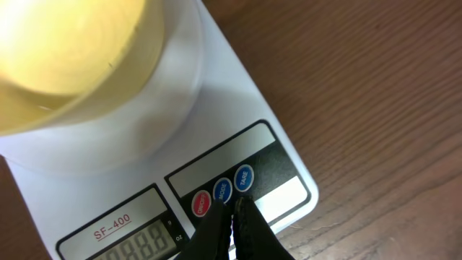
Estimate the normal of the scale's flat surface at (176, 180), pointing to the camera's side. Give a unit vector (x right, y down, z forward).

(0.00, -0.05, -1.00)

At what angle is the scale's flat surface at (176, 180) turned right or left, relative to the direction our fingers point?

0°

